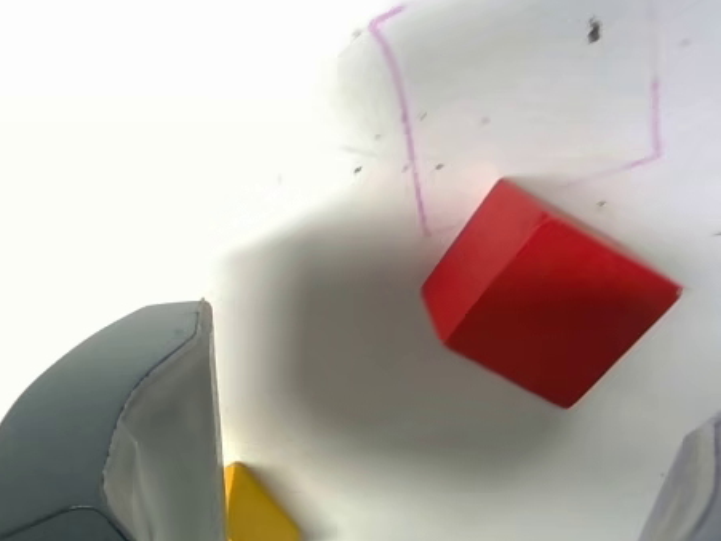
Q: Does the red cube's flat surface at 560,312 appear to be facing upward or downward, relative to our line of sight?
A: Down
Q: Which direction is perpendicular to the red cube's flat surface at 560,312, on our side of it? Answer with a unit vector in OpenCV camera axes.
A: (0.07, 0.32, -0.94)
